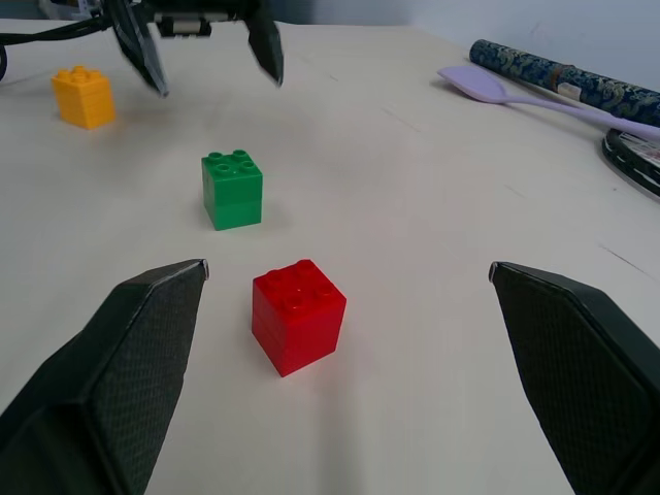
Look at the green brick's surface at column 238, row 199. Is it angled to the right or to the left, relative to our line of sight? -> Right
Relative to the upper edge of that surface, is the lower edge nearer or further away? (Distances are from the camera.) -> Further away
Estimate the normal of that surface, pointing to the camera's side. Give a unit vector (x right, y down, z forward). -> [0.46, 0.56, -0.68]
